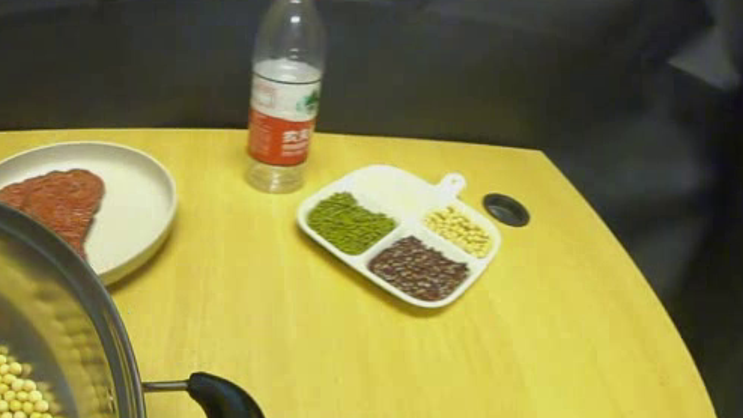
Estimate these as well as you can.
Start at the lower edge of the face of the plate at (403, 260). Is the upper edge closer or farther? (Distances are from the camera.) farther
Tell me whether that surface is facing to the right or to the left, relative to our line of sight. to the right
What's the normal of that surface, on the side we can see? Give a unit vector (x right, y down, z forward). (0.19, -0.77, -0.61)
